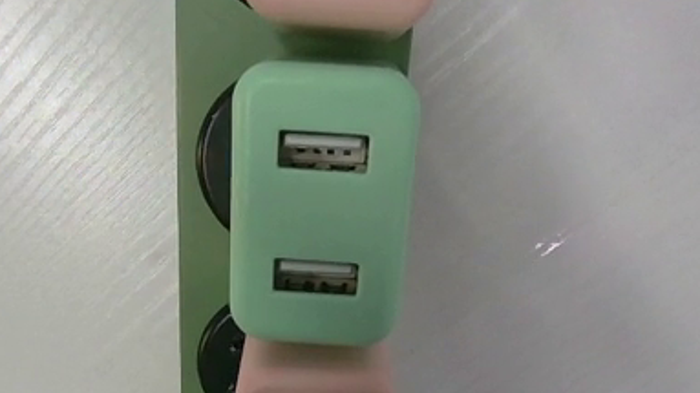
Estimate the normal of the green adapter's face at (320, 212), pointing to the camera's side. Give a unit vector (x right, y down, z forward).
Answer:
[-0.01, 0.17, -0.99]
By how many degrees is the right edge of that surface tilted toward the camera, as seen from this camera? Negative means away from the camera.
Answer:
3
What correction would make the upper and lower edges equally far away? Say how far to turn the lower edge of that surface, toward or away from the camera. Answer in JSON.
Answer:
{"turn": "toward", "degrees": 11}
